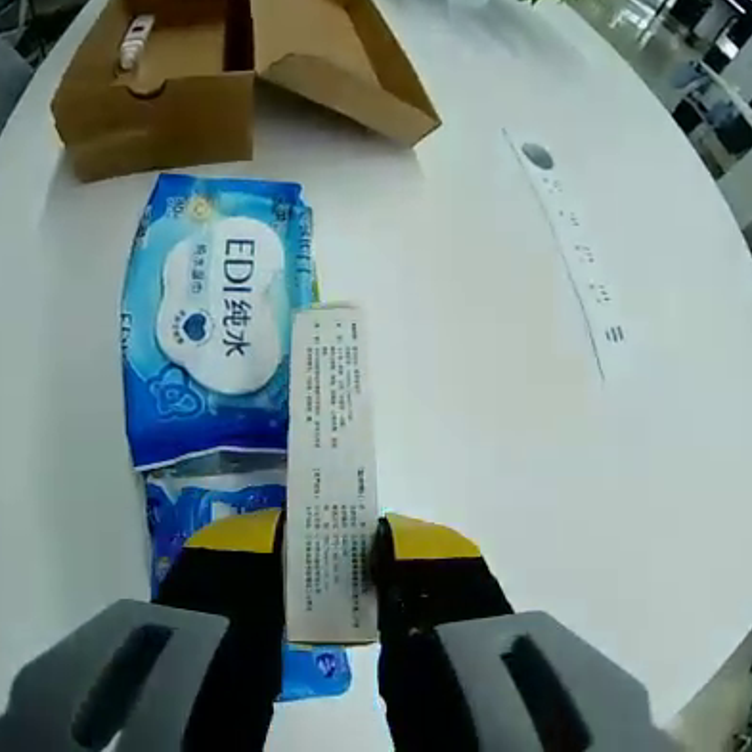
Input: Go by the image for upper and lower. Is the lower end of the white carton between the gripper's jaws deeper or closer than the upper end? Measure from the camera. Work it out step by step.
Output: Ends: lower <325, 644>; upper <334, 305>
Axis, upper to lower (right, down, forward): (0.04, 0.85, -0.53)
Result: closer
